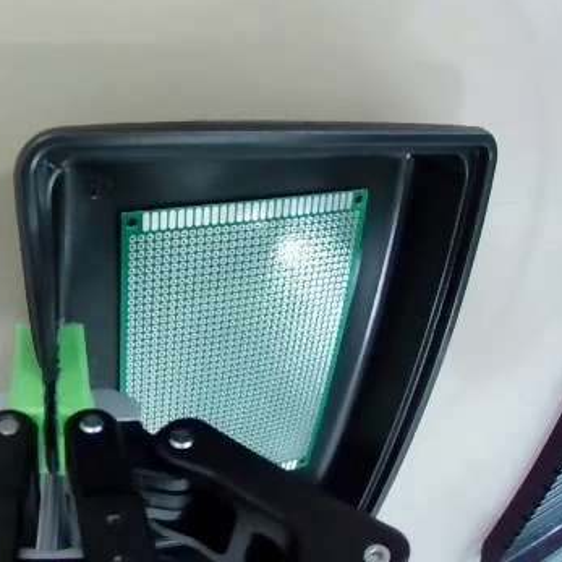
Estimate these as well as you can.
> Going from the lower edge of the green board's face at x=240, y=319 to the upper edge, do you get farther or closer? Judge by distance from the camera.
Closer
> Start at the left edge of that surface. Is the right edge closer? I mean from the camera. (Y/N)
N
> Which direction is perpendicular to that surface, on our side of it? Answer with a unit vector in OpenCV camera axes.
[0.45, 0.47, -0.76]
